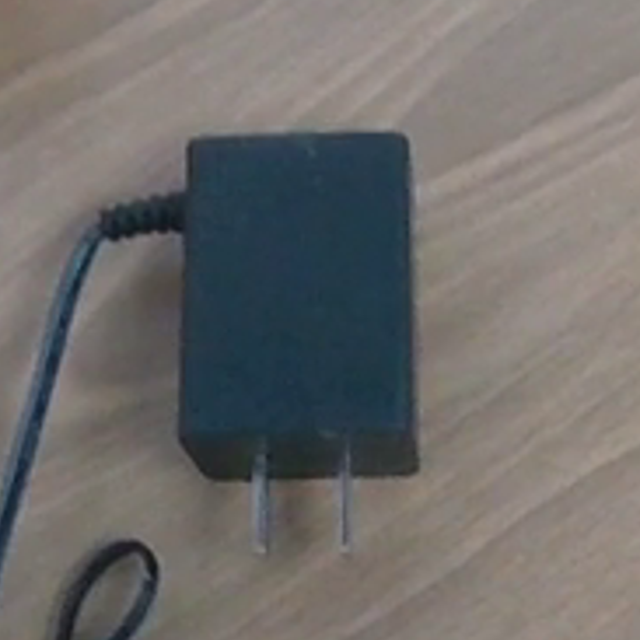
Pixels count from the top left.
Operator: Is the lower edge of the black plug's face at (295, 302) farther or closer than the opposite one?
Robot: Closer
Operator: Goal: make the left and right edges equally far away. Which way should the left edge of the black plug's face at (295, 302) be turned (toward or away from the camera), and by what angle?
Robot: Turn it 7° toward the camera
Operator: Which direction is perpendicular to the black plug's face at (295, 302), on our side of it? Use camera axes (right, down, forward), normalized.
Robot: [-0.09, -0.37, -0.93]
